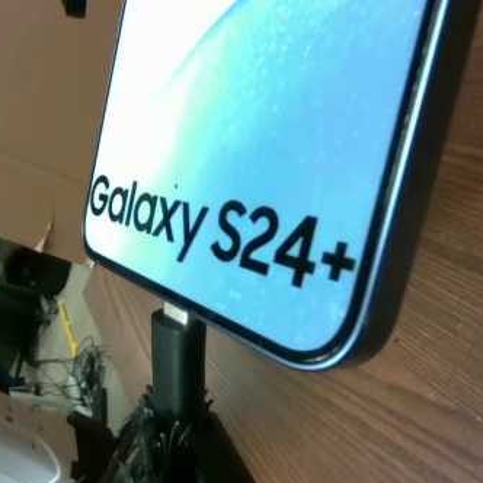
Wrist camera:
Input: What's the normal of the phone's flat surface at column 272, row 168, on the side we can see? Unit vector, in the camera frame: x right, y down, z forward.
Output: [-0.69, -0.13, -0.71]
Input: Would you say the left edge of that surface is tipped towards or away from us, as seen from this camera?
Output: away from us
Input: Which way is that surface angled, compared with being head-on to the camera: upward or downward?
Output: upward
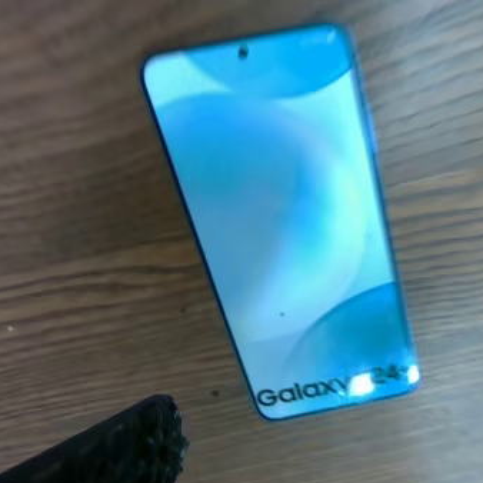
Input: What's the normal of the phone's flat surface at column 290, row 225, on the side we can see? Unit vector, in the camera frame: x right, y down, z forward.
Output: [-0.24, 0.32, -0.92]
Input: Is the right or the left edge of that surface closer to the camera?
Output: the right edge
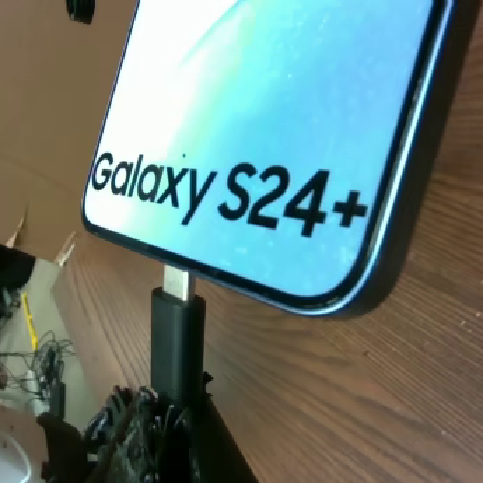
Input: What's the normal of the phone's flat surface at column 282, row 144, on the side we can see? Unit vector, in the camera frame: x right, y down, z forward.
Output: [-0.63, -0.21, -0.75]
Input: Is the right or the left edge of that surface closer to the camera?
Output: the right edge
